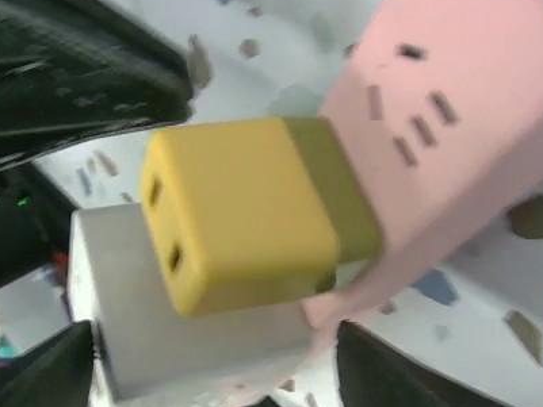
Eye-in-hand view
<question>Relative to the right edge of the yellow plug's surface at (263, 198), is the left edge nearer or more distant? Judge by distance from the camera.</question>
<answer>Nearer.</answer>
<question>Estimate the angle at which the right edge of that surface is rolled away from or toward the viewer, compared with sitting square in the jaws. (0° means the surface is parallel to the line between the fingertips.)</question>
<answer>11 degrees away from the viewer.</answer>
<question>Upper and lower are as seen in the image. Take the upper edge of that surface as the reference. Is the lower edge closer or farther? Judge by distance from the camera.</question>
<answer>Closer.</answer>
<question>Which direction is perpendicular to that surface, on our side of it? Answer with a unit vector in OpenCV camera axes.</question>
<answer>x=0.27, y=-0.55, z=-0.79</answer>
